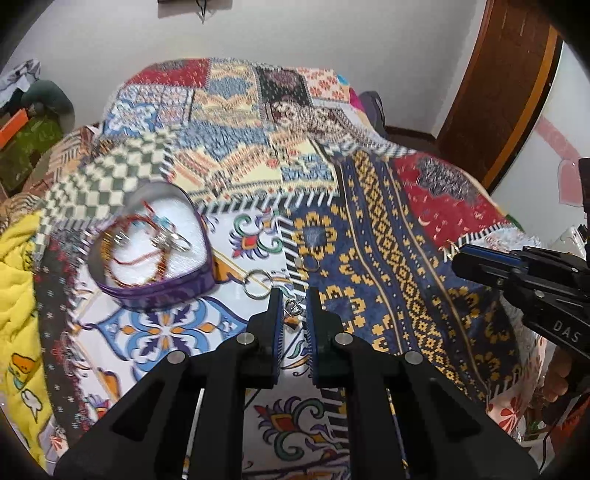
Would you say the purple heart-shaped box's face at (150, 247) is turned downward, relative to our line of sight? no
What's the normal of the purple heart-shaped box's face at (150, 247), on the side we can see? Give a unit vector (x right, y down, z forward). [0.16, -0.52, -0.84]
